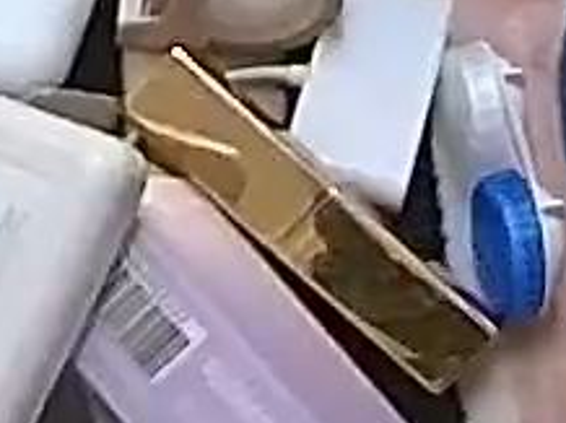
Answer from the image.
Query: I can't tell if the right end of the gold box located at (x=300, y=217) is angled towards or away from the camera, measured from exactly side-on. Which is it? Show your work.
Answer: Ends: right (x=473, y=372); left (x=128, y=58)
Axis, left to right (right, down, forward): x=0.70, y=0.67, z=-0.24
Result: Towards.
